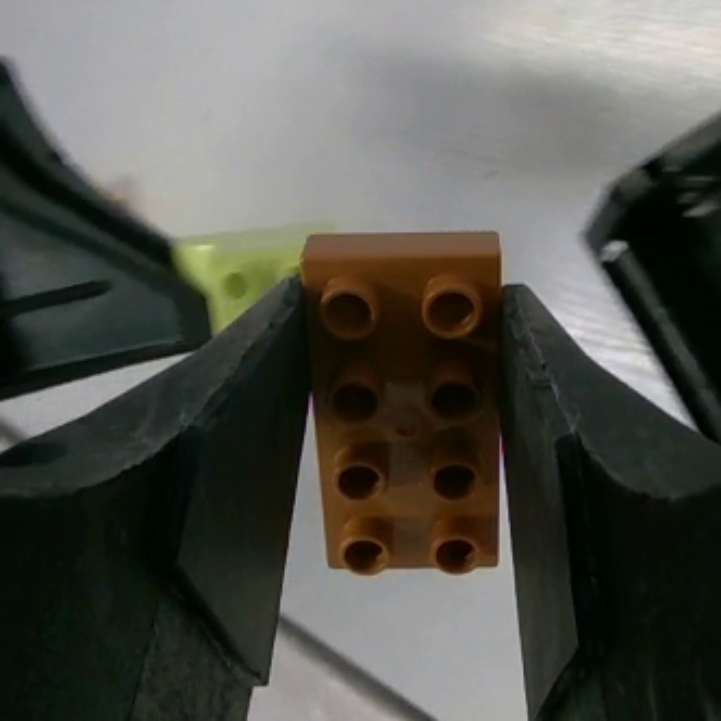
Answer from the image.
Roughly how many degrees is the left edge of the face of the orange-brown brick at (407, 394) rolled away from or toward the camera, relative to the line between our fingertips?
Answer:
Toward by 1°.
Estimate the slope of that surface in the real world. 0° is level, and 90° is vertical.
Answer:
36°.
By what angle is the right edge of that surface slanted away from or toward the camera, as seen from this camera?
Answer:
Toward by 2°.
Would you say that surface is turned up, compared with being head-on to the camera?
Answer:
Nope.
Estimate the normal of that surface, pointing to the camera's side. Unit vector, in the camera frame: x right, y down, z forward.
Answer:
(-0.08, 0.48, -0.87)
